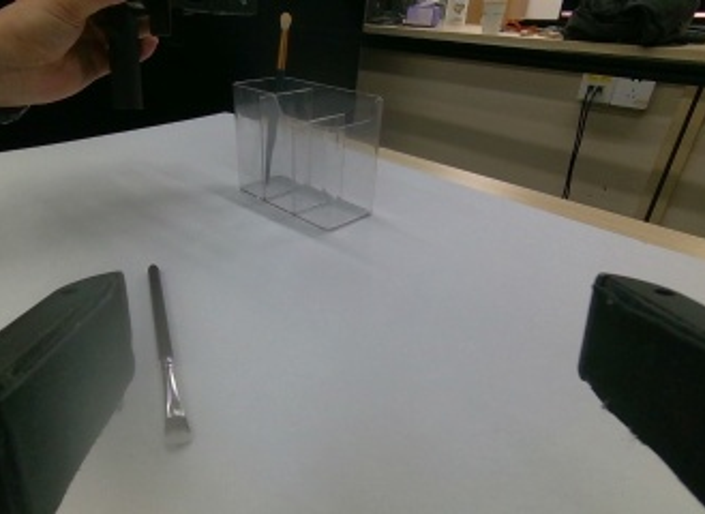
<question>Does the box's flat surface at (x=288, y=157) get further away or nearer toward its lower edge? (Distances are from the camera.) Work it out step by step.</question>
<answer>Normal (right, down, forward): [-0.67, 0.34, -0.66]
Result: Further away</answer>
